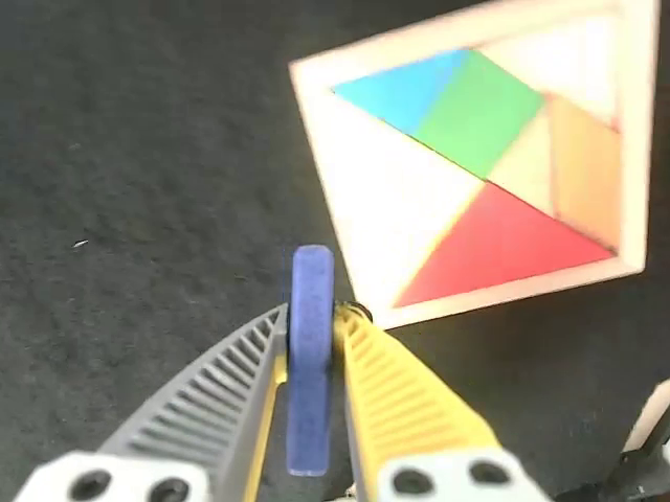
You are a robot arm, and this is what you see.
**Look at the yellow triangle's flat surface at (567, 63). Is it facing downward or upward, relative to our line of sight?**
Down.

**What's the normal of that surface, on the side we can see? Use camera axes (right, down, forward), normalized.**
x=-0.01, y=0.51, z=-0.86

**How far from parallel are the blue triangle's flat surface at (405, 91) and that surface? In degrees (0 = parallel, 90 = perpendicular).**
2 deg.

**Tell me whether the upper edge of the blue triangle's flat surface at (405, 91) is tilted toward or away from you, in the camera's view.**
Toward.

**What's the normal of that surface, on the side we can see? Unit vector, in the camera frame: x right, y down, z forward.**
x=-0.02, y=0.49, z=-0.87

